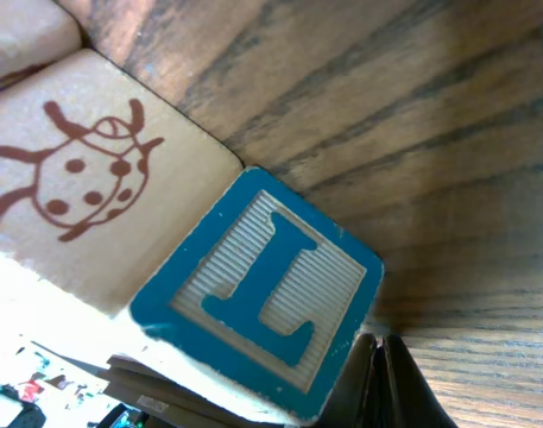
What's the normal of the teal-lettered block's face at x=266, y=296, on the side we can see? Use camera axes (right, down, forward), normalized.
(0.28, -0.27, -0.92)
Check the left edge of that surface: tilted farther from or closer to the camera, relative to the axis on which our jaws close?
closer
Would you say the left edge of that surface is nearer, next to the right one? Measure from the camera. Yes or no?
yes
